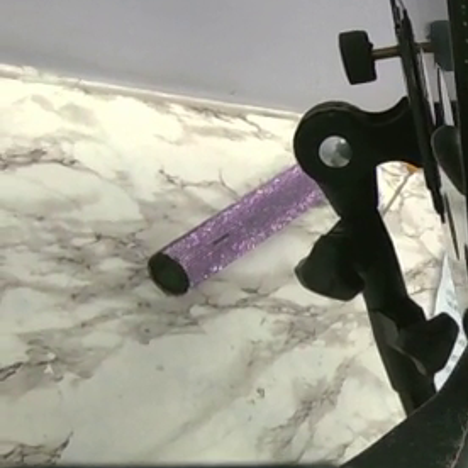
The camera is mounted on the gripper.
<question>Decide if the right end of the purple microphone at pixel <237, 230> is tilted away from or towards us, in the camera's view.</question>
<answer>Away from us.</answer>
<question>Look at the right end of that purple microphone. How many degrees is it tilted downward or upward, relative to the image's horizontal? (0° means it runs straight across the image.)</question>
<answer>33 deg upward.</answer>
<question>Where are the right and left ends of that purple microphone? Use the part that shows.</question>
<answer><313, 181> and <155, 283></answer>
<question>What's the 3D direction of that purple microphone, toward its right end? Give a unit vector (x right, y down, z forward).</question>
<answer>(0.59, -0.42, 0.69)</answer>
